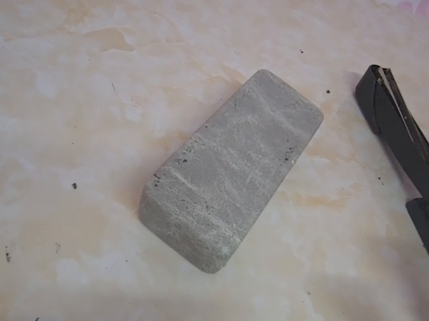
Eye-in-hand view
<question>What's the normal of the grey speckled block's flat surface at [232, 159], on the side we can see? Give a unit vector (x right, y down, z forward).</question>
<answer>[0.29, -0.62, -0.72]</answer>
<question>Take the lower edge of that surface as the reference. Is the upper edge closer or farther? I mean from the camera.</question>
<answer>Farther.</answer>
